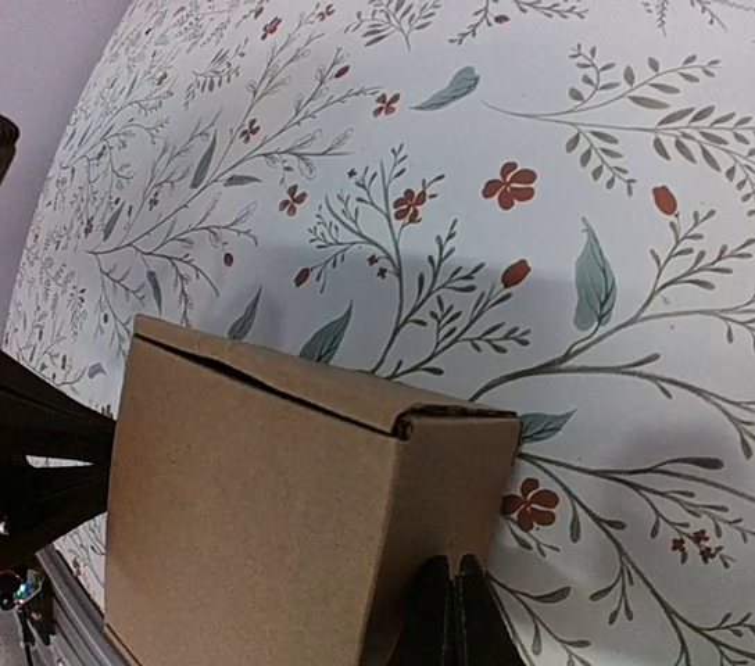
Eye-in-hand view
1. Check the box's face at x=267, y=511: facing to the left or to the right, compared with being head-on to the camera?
Left
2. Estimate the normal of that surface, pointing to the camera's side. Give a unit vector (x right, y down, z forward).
(-0.55, -0.17, -0.82)
